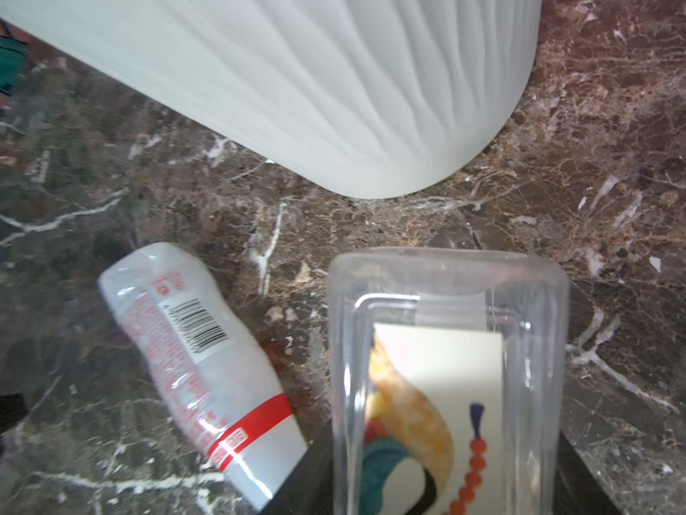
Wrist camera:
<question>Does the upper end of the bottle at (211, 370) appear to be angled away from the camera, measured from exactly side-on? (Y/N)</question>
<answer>Y</answer>
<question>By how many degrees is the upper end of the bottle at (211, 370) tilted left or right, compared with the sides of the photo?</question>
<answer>left by 32 deg</answer>
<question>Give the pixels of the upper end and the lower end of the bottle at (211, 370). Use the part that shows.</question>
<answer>(135, 250) and (283, 485)</answer>
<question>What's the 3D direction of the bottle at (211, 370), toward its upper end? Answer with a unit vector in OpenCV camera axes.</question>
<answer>[-0.59, -0.73, 0.35]</answer>
